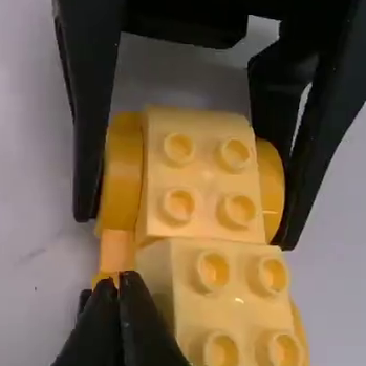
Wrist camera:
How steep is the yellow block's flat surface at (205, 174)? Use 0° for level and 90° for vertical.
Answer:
2°
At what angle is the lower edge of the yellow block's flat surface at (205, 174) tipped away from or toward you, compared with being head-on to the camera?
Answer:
22° toward
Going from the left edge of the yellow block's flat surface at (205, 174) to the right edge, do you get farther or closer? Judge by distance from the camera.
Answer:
Farther
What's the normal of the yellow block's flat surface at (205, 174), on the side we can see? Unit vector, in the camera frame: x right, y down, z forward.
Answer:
(0.28, -0.33, -0.90)
